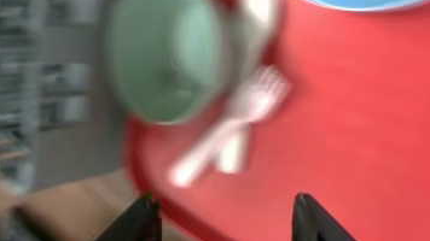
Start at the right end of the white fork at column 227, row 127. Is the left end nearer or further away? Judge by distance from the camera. Further away.
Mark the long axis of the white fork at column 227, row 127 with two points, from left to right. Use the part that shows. column 171, row 183 and column 281, row 74
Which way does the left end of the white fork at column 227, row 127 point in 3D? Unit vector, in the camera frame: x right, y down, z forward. (-0.56, 0.58, 0.59)
